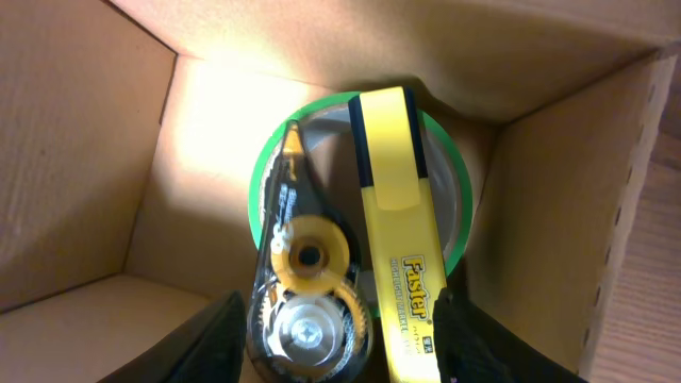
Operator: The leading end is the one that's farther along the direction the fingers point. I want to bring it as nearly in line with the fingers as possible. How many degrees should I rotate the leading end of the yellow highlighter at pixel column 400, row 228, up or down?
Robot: Turn it 66° down
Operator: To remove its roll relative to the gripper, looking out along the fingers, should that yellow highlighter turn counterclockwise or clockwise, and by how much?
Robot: Turn it 7° clockwise
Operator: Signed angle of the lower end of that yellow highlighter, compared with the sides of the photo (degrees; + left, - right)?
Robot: -6
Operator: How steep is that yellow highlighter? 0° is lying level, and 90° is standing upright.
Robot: 1°
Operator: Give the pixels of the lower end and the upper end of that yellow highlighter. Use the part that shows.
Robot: column 417, row 382 and column 384, row 89
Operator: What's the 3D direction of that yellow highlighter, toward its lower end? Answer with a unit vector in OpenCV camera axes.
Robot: x=0.11, y=0.99, z=0.01
